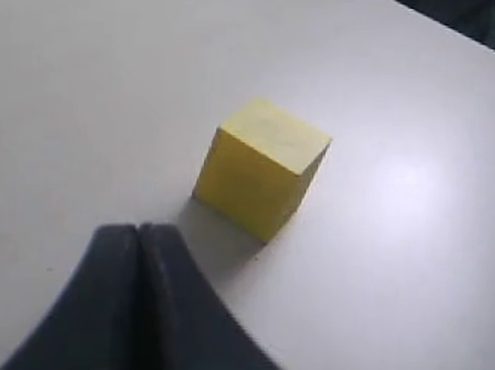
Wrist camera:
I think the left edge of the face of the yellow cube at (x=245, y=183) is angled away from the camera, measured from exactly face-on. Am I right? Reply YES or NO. YES
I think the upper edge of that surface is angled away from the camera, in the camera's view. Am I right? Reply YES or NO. NO
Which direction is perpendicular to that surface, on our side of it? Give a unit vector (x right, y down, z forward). x=-0.50, y=0.47, z=-0.73
